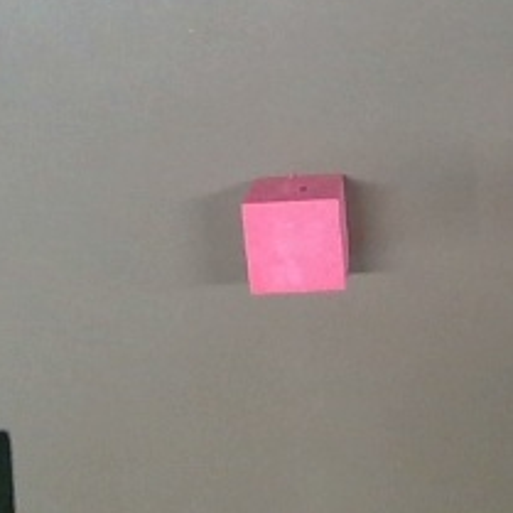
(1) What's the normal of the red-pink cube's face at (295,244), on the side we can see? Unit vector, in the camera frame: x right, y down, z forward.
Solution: [-0.14, 0.32, -0.94]
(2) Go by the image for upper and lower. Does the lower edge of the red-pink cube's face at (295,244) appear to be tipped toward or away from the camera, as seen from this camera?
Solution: Away.
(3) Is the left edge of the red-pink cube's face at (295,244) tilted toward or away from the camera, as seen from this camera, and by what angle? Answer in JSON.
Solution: {"direction": "away", "degrees": 6}
